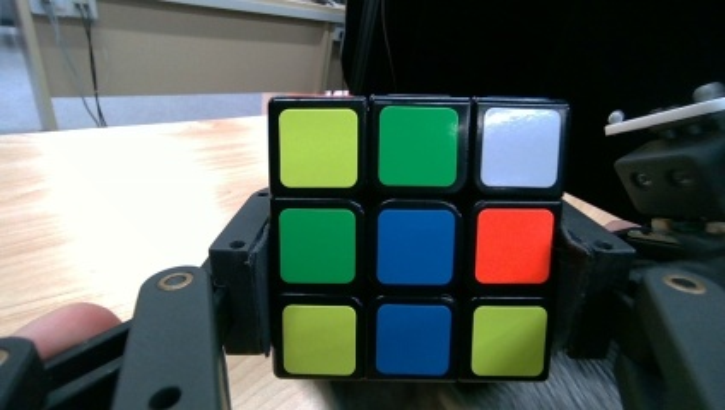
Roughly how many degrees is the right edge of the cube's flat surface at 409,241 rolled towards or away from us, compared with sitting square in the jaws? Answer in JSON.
{"direction": "towards", "degrees": 2}

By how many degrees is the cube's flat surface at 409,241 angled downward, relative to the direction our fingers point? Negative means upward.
-9

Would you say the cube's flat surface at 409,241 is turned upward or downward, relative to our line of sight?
down

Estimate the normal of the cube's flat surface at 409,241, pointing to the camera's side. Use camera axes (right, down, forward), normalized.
[-0.04, 0.14, -0.99]

